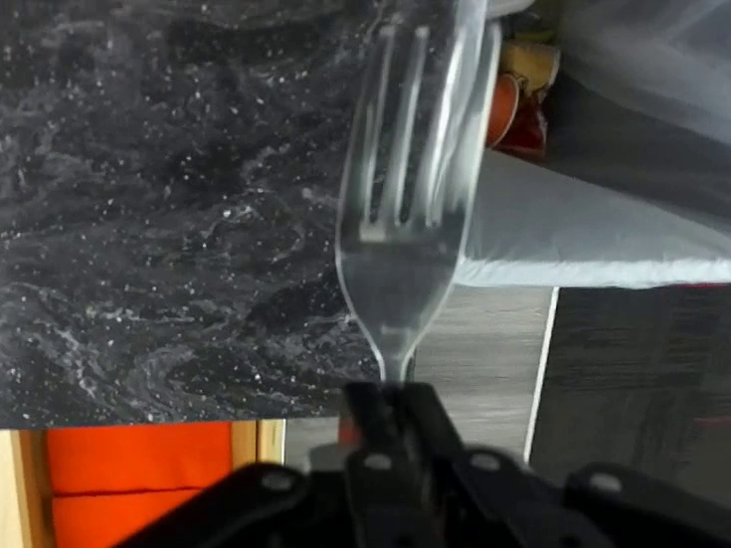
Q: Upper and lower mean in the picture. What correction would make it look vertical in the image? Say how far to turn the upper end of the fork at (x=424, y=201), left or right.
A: Turn it left by 19 degrees
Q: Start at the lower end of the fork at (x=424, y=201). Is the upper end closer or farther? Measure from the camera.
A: Farther
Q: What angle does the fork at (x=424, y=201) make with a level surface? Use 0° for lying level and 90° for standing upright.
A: 22 degrees
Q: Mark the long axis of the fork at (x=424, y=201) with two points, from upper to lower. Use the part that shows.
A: (x=491, y=2) and (x=365, y=375)
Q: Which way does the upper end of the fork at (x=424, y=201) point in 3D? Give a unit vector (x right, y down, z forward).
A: (0.31, -0.92, 0.23)
